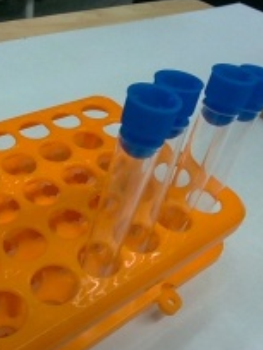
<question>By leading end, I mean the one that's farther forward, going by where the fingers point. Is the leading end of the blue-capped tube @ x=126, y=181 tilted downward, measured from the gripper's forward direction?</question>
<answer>yep</answer>
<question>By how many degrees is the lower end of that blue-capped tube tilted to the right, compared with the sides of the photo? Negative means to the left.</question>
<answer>-20</answer>
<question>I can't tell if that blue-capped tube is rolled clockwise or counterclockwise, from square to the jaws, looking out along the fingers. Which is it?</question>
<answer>CW</answer>
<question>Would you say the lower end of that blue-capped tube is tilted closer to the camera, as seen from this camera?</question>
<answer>nope</answer>
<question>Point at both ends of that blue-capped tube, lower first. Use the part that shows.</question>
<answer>x=91, y=274 and x=161, y=87</answer>
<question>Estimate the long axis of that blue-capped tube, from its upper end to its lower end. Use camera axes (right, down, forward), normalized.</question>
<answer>[-0.27, 0.73, 0.63]</answer>
